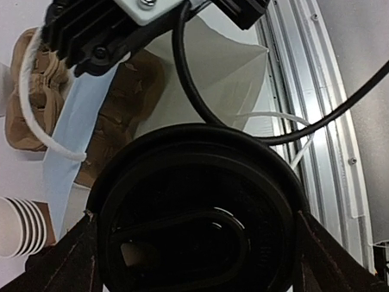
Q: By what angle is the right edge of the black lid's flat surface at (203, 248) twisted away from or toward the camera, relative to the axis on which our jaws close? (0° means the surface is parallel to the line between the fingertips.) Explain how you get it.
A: Normal (right, down, forward): (-0.04, 0.02, -1.00)
Line between the fingertips: (1.00, 0.00, -0.02)
Result: Toward by 1 degree
